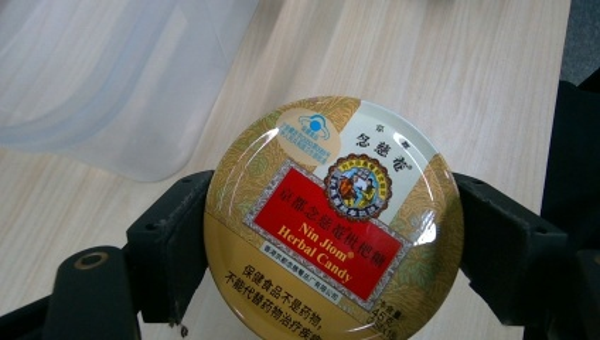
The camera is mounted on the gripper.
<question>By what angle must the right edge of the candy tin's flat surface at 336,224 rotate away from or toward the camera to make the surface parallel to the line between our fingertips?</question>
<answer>0 degrees</answer>
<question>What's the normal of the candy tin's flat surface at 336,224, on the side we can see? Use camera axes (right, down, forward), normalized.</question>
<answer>(0.00, -0.09, -1.00)</answer>
